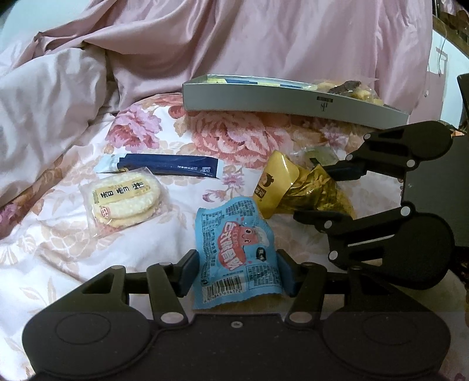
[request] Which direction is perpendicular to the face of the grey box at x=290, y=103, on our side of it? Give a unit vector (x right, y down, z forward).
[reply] [0.01, 0.60, -0.80]
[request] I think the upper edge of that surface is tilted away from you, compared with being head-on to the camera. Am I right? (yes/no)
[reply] No.
